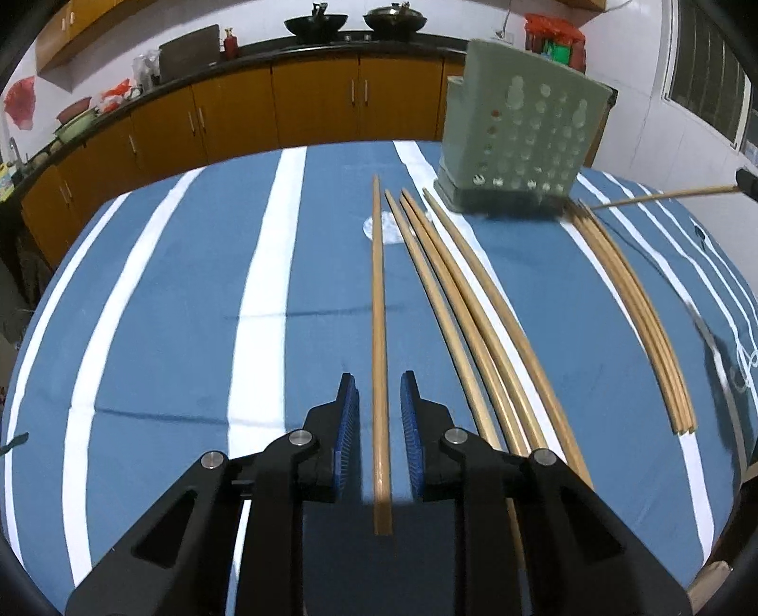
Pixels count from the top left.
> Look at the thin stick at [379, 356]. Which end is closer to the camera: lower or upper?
lower
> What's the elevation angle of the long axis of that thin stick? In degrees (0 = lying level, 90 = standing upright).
0 degrees
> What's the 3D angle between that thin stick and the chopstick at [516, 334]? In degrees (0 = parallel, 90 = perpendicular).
13 degrees
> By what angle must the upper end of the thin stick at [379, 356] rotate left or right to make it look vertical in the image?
turn it right by 1 degree
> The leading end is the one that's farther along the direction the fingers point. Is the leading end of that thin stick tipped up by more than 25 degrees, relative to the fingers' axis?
yes
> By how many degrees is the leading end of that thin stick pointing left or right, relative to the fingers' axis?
left by 1 degree
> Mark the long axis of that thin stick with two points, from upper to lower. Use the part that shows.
[376, 175] and [382, 535]
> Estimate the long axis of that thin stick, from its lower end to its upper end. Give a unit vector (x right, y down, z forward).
[-0.02, -0.79, 0.62]
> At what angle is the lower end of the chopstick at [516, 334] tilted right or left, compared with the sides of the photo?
right by 28 degrees
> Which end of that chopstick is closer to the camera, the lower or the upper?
lower
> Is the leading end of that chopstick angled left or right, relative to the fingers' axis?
left
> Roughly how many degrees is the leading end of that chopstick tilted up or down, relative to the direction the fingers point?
up by 37 degrees
